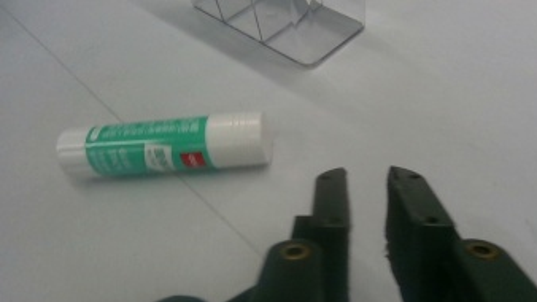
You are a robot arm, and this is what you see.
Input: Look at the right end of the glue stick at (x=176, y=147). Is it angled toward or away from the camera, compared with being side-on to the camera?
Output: toward the camera
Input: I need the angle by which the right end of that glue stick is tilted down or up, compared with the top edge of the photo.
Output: 5 degrees up
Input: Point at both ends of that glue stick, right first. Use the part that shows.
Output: (x=272, y=139) and (x=56, y=157)
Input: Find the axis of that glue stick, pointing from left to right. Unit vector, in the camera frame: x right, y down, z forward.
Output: x=0.98, y=-0.09, z=-0.17
